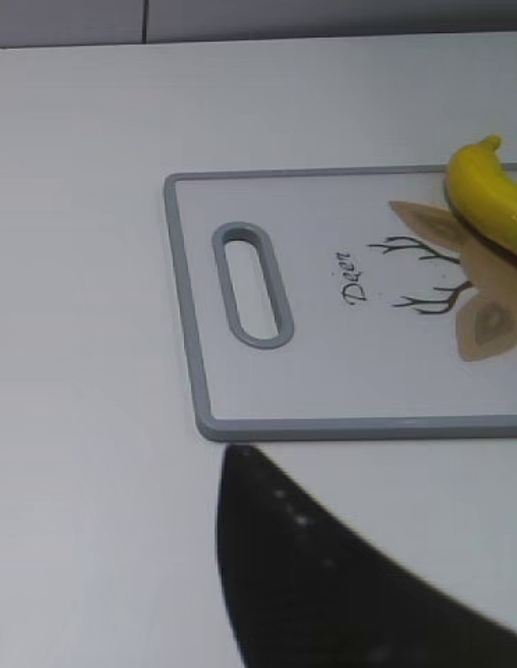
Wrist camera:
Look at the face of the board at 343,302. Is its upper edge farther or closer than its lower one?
Farther.
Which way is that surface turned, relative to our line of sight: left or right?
Right.
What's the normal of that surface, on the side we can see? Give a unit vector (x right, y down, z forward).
[0.17, -0.62, -0.76]
